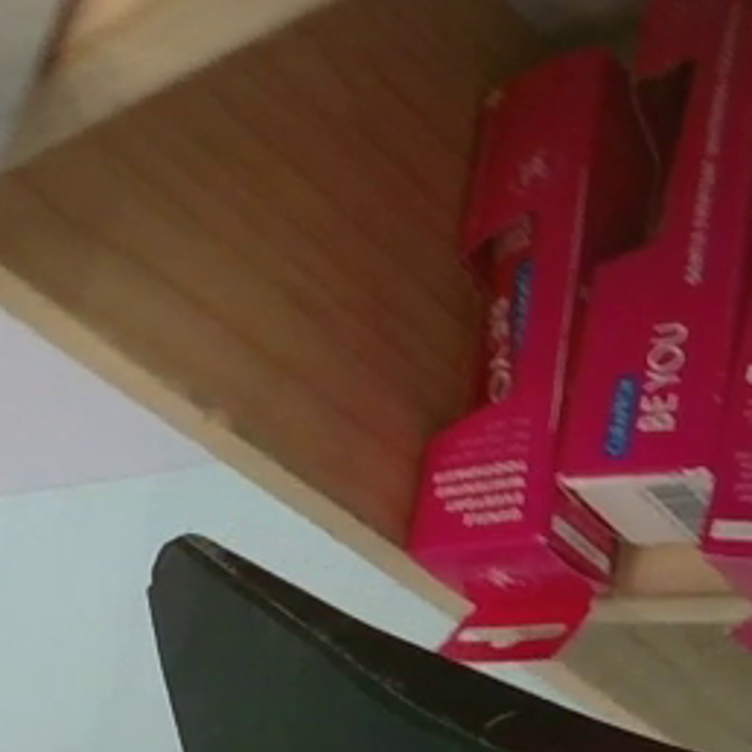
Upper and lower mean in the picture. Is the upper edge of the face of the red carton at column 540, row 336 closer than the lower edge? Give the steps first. Normal (right, down, forward): [-0.58, -0.47, -0.67]
Result: no
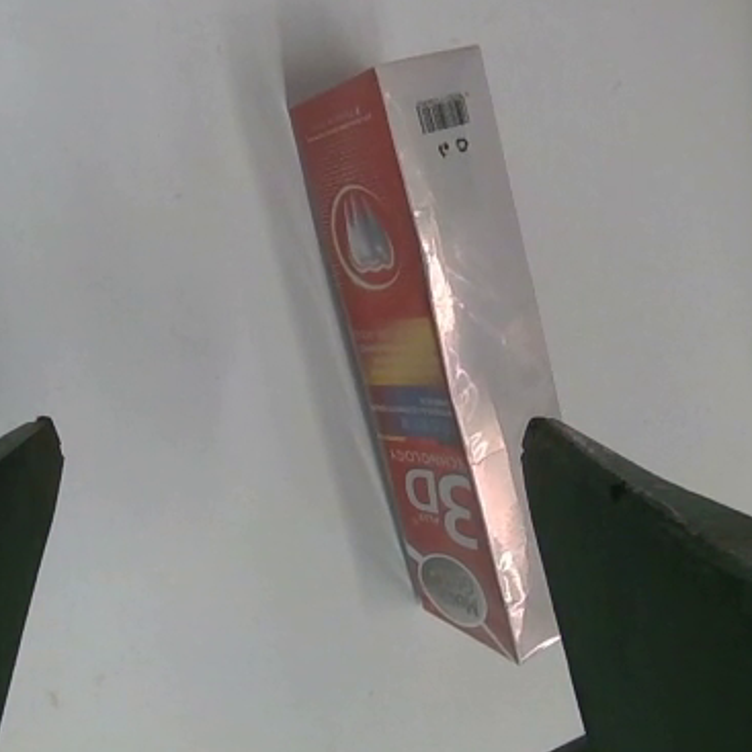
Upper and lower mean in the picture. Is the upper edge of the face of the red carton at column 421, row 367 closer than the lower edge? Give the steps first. Normal (right, down, forward): [-0.78, 0.34, -0.52]
Result: yes
